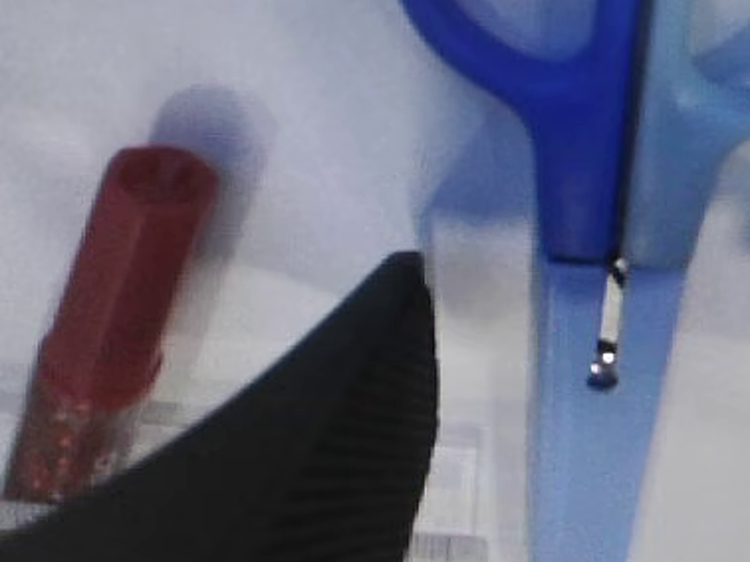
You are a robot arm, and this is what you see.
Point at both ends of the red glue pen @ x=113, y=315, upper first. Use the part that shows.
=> x=173, y=147 and x=48, y=504
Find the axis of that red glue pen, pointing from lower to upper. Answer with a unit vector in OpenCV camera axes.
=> [0.32, -0.69, -0.64]
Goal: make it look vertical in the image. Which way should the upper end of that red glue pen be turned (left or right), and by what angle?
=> turn it 19° left
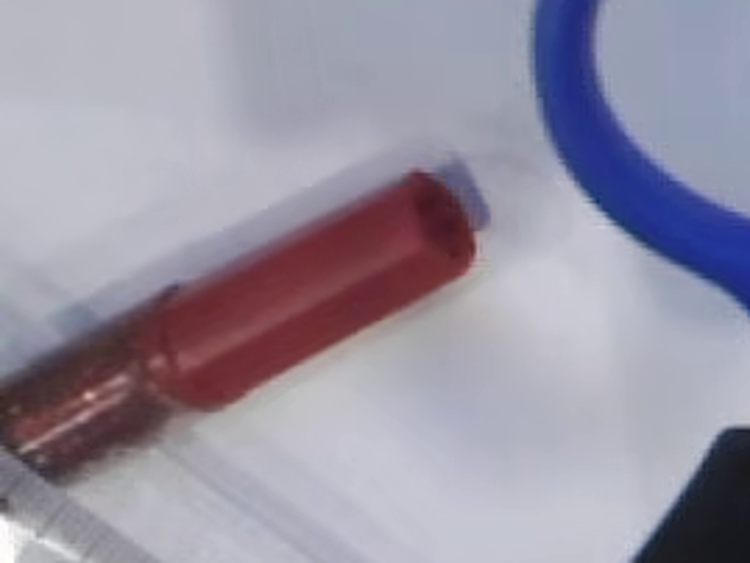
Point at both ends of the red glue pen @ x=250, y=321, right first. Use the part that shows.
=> x=464, y=208 and x=7, y=450
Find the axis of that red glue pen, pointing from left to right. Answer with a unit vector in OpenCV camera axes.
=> [0.78, -0.43, -0.46]
